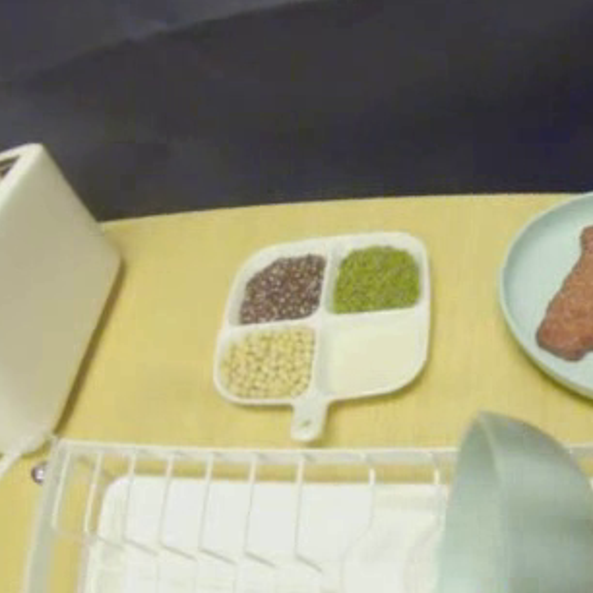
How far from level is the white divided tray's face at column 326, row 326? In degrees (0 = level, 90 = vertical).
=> 0°
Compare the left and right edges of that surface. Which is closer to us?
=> right
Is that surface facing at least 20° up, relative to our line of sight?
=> yes
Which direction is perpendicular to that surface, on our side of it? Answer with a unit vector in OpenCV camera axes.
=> (-0.26, -0.69, -0.68)
